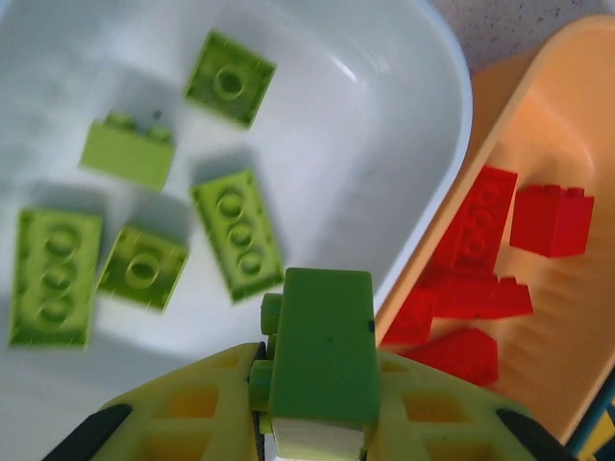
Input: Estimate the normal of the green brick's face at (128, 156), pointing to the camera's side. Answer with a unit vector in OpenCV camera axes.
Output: x=0.28, y=0.20, z=-0.94
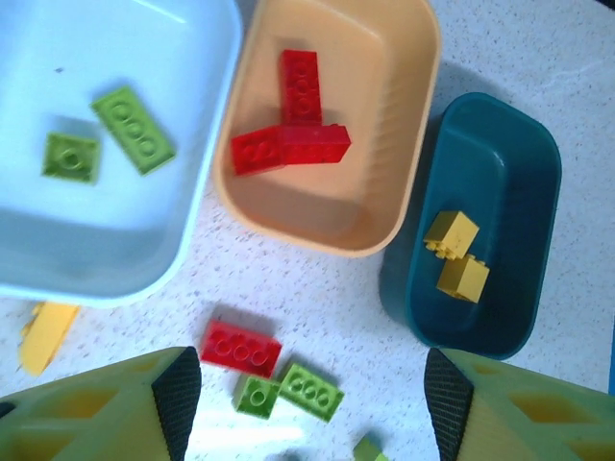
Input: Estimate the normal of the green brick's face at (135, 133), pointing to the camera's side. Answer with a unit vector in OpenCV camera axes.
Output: x=0.27, y=0.07, z=-0.96
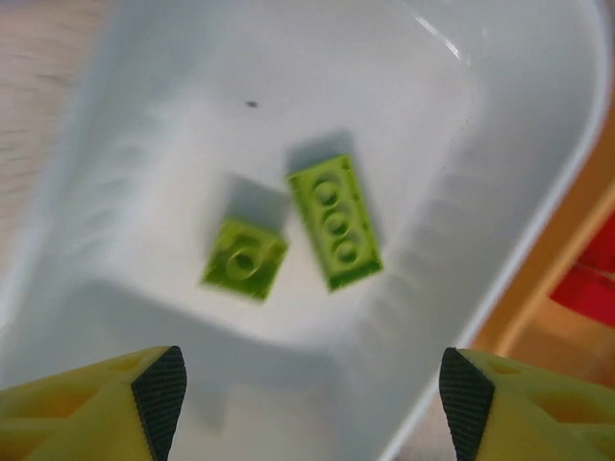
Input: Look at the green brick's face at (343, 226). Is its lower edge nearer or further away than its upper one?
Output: Further away
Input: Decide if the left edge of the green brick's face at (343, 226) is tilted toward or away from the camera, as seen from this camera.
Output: Toward
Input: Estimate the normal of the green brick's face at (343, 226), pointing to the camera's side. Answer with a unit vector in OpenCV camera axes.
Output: x=0.09, y=0.26, z=-0.96
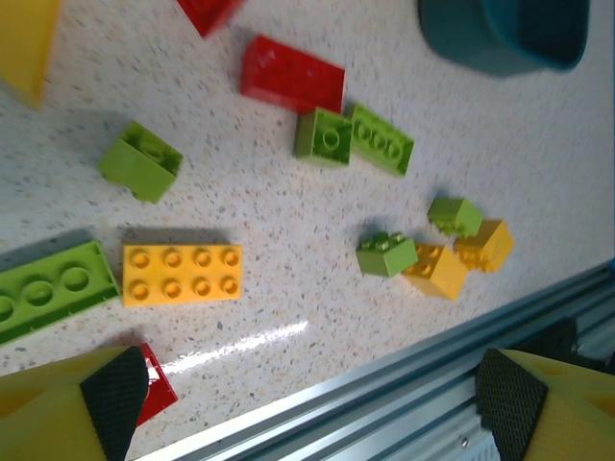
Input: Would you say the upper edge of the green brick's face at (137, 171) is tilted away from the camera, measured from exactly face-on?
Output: No
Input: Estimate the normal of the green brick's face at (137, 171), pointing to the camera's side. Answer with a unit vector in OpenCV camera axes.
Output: x=0.15, y=0.47, z=-0.87
